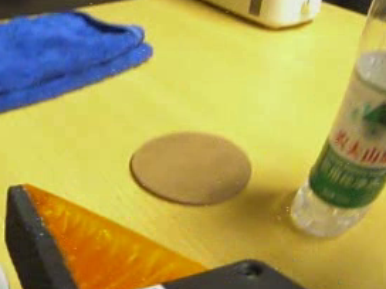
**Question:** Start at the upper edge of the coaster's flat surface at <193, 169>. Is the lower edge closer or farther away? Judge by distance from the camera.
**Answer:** closer

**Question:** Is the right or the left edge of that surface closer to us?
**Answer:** the left edge

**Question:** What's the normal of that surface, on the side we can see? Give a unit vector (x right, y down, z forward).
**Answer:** x=0.19, y=-0.79, z=-0.58

